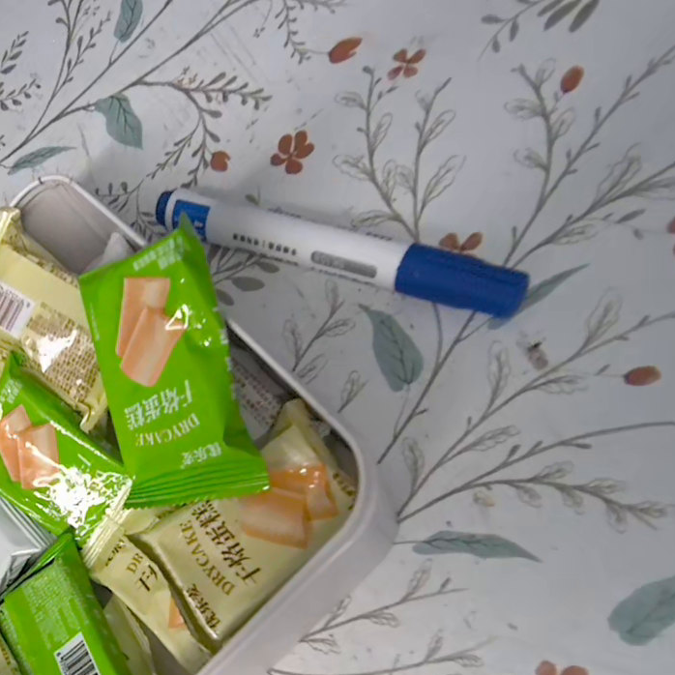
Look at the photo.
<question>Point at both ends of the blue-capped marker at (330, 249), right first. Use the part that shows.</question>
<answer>(522, 300) and (156, 203)</answer>
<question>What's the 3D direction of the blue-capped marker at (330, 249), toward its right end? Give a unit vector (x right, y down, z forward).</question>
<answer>(0.89, 0.33, -0.32)</answer>
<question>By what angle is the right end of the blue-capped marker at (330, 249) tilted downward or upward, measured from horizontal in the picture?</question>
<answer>Downward by 15 degrees</answer>
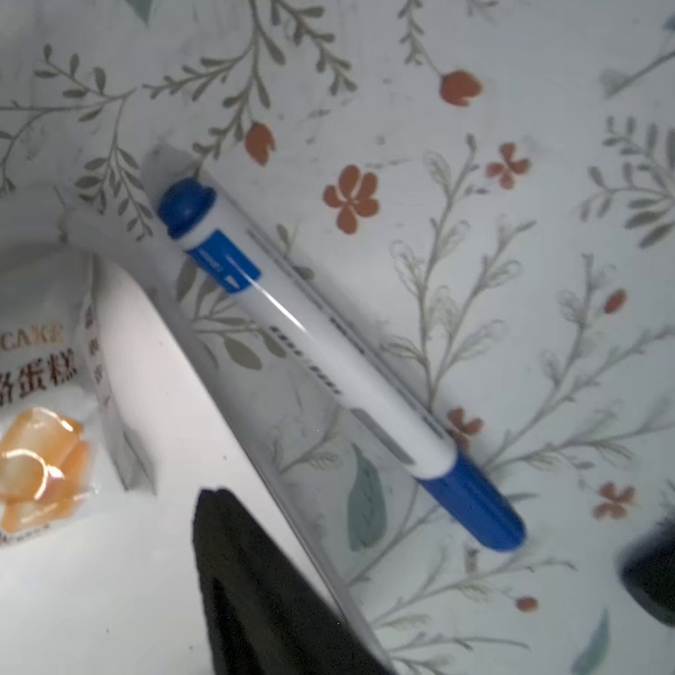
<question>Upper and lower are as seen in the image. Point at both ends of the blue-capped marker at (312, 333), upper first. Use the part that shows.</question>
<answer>(171, 186) and (518, 547)</answer>
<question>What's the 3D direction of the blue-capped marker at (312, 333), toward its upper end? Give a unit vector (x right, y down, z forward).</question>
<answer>(-0.53, -0.59, -0.61)</answer>
